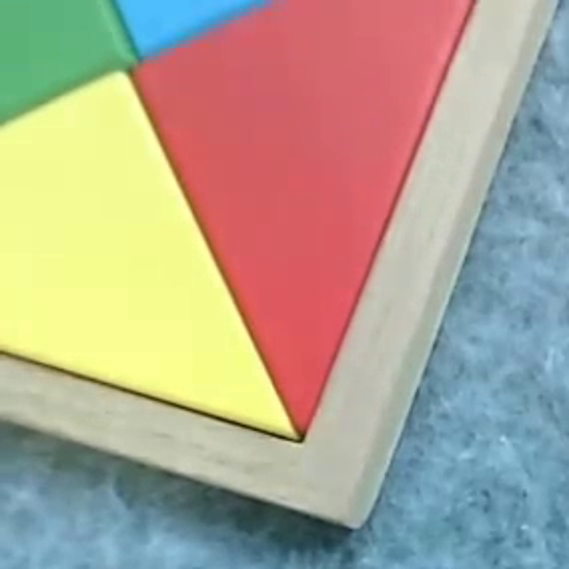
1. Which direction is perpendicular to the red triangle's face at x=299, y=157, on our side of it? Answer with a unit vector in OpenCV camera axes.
[-0.35, -0.36, -0.86]
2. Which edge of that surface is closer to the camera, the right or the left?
The right edge
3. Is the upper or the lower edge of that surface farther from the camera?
The upper edge
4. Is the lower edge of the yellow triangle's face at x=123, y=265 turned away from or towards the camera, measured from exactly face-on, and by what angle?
24° towards the camera
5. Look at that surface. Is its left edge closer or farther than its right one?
Farther
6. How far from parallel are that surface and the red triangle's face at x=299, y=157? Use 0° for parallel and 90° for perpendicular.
1°
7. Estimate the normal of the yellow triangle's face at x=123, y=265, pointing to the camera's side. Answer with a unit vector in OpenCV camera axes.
[-0.37, -0.36, -0.86]
